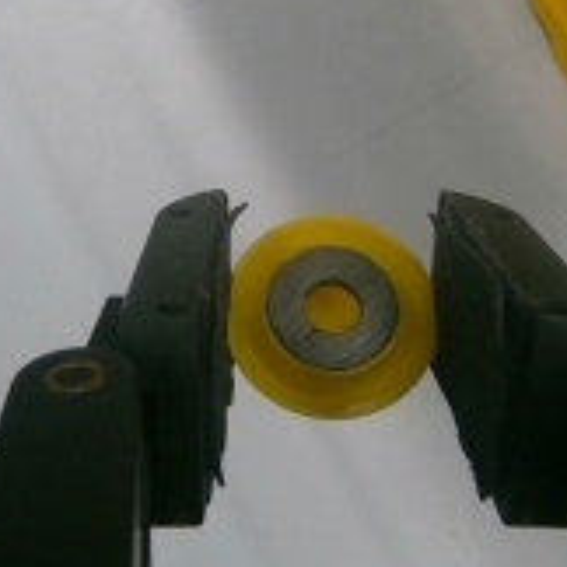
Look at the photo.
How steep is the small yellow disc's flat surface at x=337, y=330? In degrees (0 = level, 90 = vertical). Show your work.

Normal (right, down, forward): [0.01, 0.06, -1.00]
Up: [0.08, -0.03, -1.00]
Result: 7 degrees

